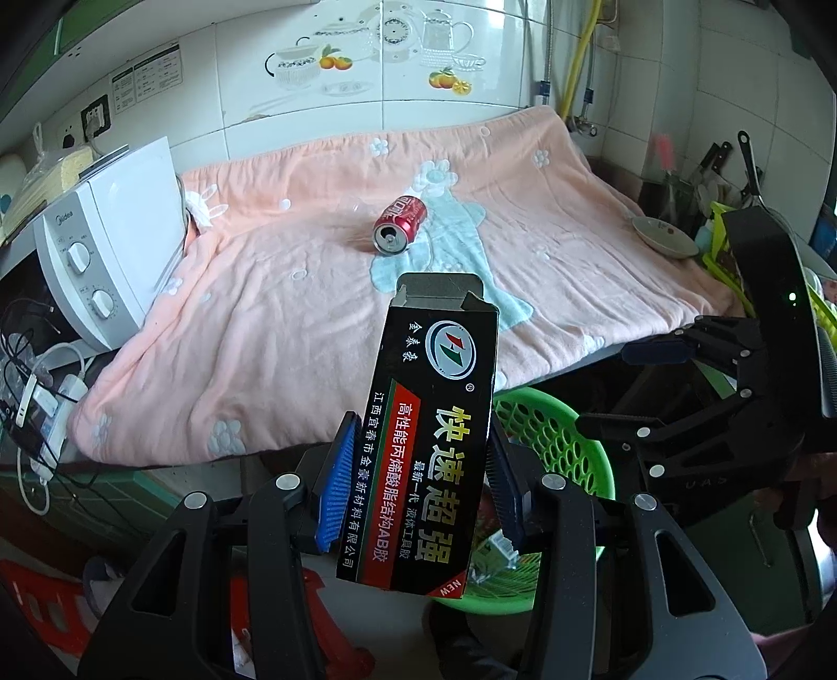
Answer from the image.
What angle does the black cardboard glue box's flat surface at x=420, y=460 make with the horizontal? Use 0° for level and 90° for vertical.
19°
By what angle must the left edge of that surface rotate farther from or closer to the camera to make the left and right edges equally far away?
Turn it closer to the camera by 3°
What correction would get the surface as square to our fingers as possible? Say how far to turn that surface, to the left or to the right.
Turn it right by 5°
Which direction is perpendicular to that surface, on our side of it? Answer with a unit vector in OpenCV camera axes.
x=-0.05, y=-0.45, z=-0.89
